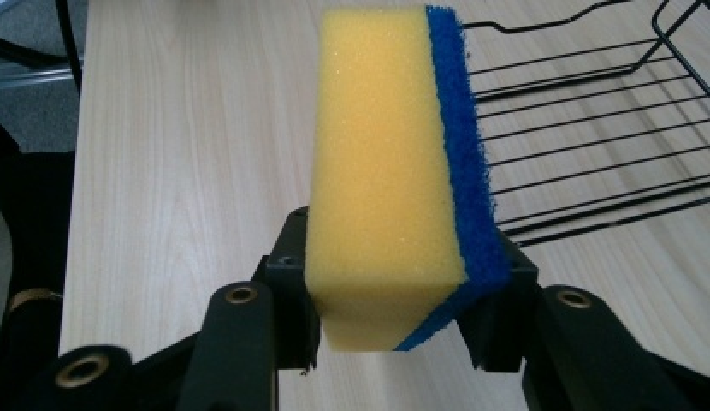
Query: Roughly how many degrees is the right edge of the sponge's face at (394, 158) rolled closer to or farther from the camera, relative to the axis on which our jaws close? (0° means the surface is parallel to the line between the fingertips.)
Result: 2 degrees closer to the camera
